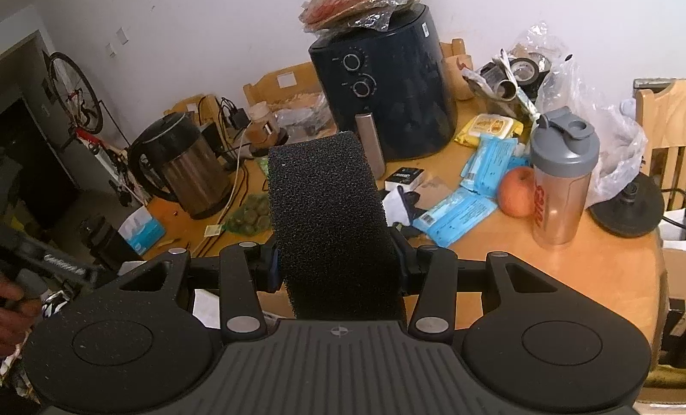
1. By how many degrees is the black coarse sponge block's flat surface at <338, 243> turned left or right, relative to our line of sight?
0°
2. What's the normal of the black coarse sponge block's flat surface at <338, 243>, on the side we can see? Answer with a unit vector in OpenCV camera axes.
(0.01, -0.05, -1.00)
